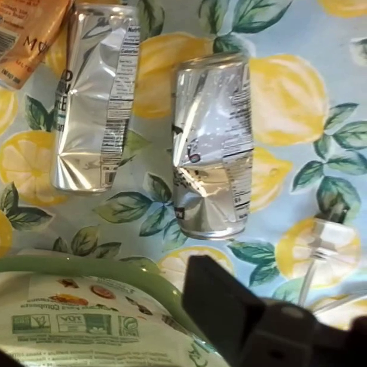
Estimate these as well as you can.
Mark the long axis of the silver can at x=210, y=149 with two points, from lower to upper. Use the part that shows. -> x=208, y=239 and x=213, y=54
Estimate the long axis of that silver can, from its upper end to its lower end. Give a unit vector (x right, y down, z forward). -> [0.01, 0.96, 0.29]
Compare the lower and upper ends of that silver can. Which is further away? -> The lower end.
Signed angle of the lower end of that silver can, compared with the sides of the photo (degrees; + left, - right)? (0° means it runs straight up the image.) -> 2
